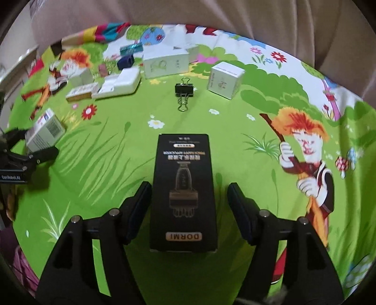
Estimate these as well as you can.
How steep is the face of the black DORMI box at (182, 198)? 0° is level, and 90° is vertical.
5°
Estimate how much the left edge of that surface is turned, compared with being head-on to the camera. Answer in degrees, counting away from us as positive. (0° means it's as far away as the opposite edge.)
3
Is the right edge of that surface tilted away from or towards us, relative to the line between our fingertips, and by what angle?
towards us by 1°
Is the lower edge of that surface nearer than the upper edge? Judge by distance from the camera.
yes
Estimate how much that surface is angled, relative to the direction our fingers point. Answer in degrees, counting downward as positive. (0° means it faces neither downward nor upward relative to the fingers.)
-45
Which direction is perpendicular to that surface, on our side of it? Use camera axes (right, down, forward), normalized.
[-0.02, -0.47, -0.88]
